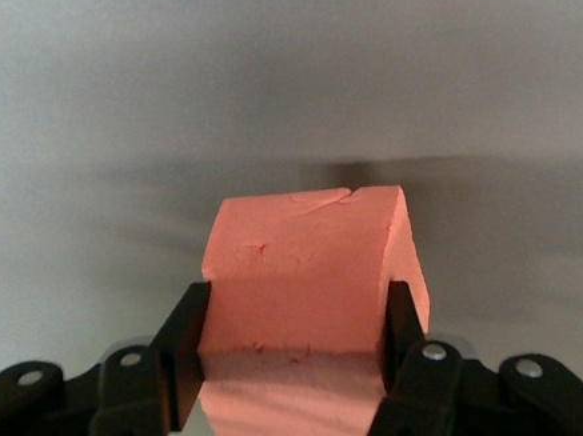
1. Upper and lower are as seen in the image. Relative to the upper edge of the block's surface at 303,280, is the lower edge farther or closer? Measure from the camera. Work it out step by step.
Normal (right, down, forward): [-0.26, -0.64, -0.72]
Result: closer
